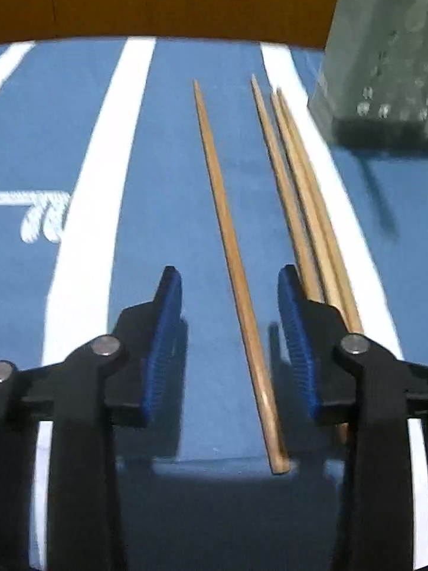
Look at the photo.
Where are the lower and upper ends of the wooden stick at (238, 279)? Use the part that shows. (282, 473) and (195, 81)
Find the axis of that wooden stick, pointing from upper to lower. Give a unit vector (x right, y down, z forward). (0.15, 0.87, -0.47)
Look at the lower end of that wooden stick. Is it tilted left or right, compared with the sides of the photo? Right
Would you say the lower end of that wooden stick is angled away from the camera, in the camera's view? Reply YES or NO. NO
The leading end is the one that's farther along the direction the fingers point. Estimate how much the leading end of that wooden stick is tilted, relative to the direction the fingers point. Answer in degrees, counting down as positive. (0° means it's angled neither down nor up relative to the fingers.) -31
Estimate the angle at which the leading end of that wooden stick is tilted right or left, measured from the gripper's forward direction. 12 deg left
